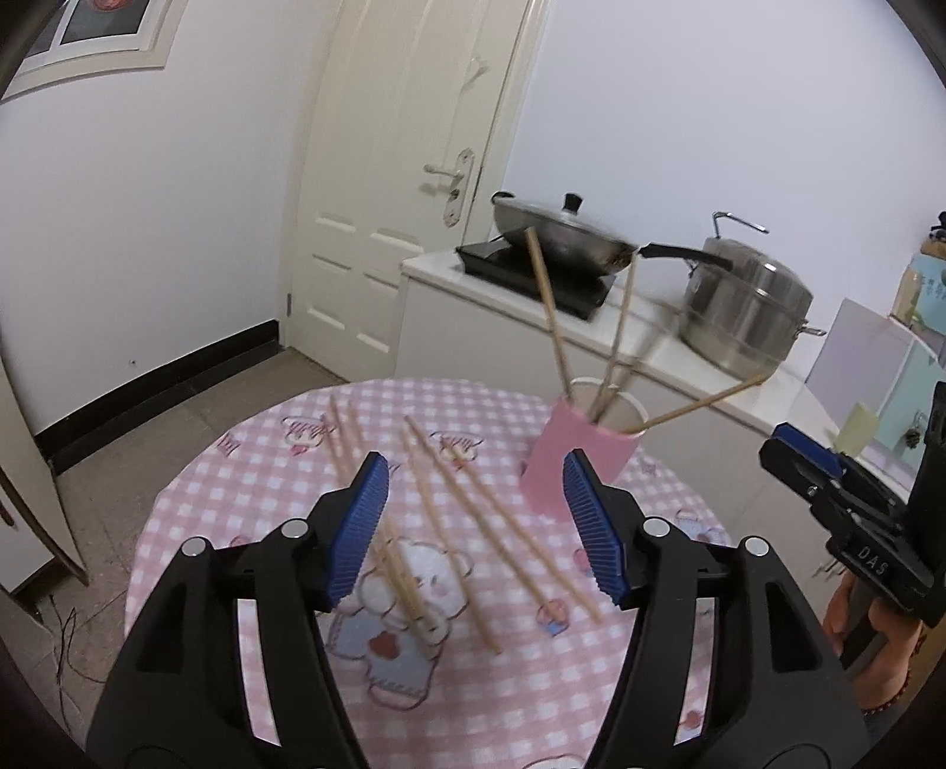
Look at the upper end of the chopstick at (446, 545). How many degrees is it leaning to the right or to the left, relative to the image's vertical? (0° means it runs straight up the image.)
To the left by 23°.
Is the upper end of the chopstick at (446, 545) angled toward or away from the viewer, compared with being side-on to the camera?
Away from the viewer.
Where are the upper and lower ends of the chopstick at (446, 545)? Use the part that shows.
(401, 430) and (496, 654)
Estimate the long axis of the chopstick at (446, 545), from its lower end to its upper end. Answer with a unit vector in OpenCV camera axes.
(-0.37, -0.58, 0.73)
